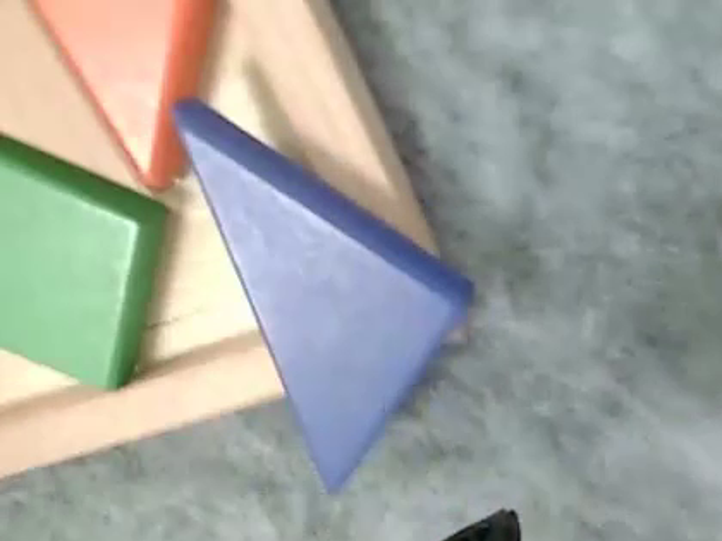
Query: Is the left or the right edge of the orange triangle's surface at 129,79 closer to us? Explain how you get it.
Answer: Normal (right, down, forward): (-0.26, 0.36, -0.89)
Result: the right edge
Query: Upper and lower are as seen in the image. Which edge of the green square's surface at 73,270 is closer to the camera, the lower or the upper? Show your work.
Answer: Normal (right, down, forward): (-0.29, 0.35, -0.89)
Result: the upper edge
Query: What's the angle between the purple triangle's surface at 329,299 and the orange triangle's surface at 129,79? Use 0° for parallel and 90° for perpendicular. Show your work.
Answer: Normal (right, down, forward): (-0.42, 0.34, -0.84)
Other normal: (-0.26, 0.36, -0.89)
Result: 10°
